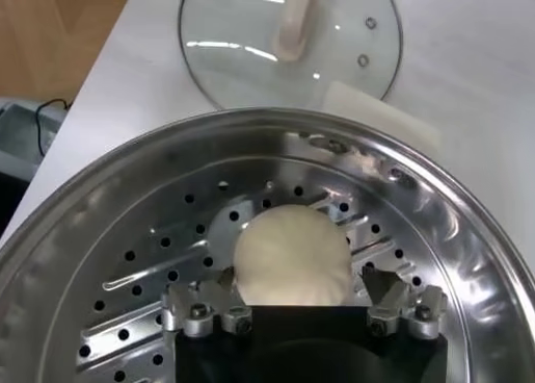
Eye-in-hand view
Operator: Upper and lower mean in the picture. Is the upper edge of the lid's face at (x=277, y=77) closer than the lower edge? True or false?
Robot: false
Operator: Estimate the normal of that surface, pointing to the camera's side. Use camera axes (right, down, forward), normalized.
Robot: x=0.06, y=-0.20, z=-0.98
